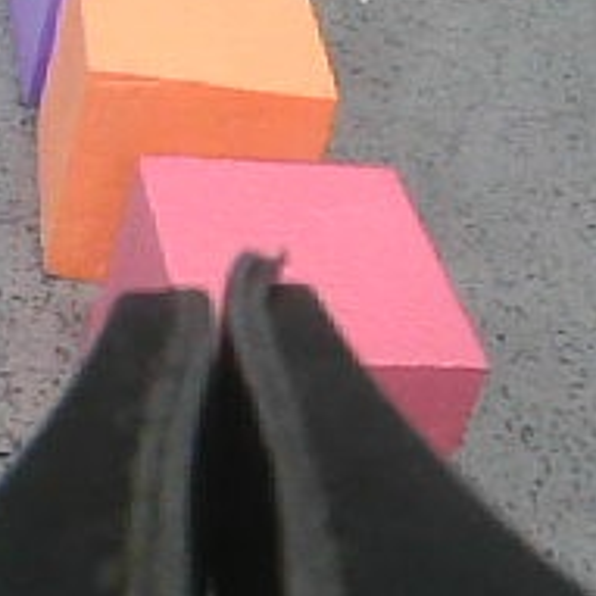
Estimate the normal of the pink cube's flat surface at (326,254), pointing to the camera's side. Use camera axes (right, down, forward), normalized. (0.26, -0.72, -0.64)
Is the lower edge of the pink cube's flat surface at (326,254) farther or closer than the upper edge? closer
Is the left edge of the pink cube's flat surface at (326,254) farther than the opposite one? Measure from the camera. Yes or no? no
